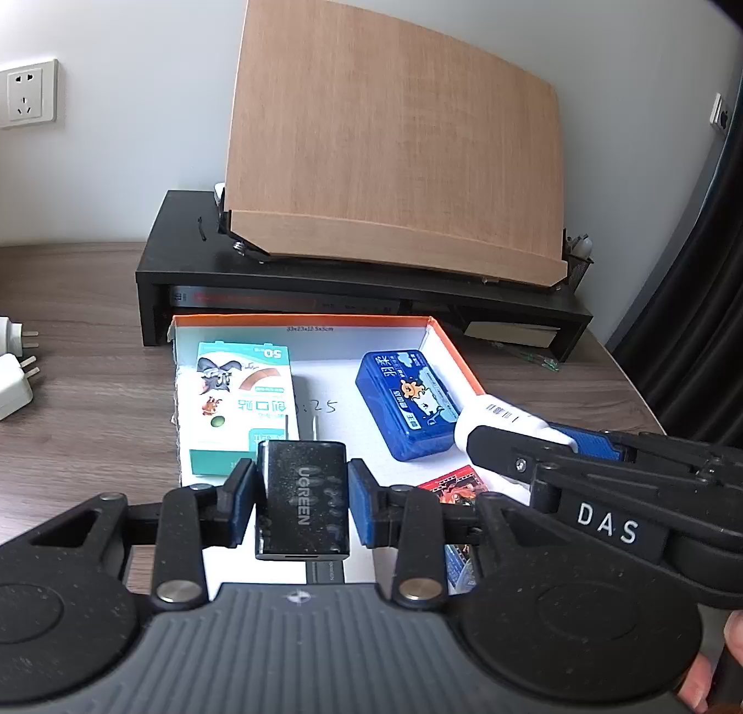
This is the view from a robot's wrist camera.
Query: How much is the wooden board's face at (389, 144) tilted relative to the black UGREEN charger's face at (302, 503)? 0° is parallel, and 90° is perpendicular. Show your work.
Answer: Normal (right, down, forward): x=0.39, y=0.21, z=-0.90
Other normal: x=0.19, y=-0.59, z=-0.79
Result: 49°
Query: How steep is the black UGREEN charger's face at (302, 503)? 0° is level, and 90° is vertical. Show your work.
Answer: Normal (right, down, forward): x=0.19, y=-0.59, z=-0.79
Up: x=0.28, y=-0.74, z=-0.62
Result: 14°
